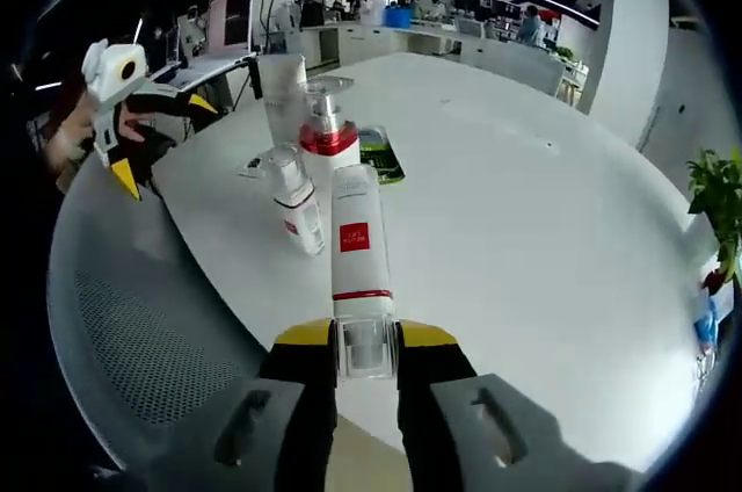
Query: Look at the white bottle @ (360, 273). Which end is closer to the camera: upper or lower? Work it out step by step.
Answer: Ends: lower (368, 379); upper (353, 165)
Axis, upper to lower (right, down, forward): x=0.08, y=0.92, z=-0.39
Result: the lower end
